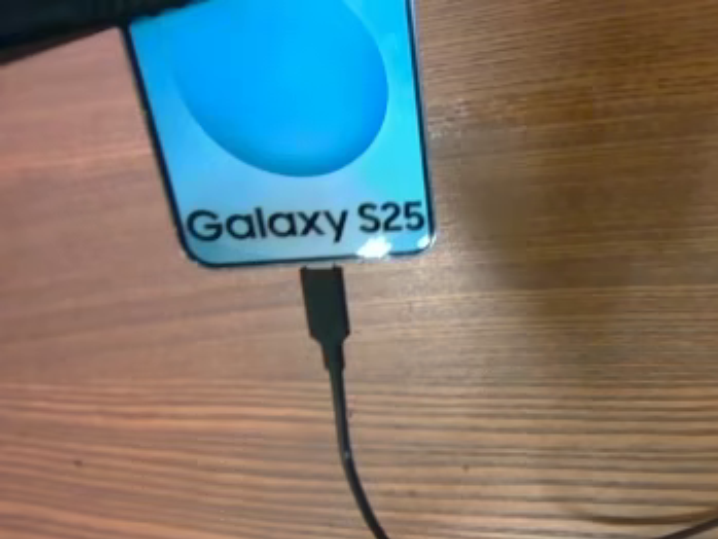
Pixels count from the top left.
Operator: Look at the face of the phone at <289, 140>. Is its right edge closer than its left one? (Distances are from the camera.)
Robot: yep
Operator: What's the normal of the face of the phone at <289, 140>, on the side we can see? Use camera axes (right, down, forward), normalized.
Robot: x=-0.15, y=0.26, z=-0.96
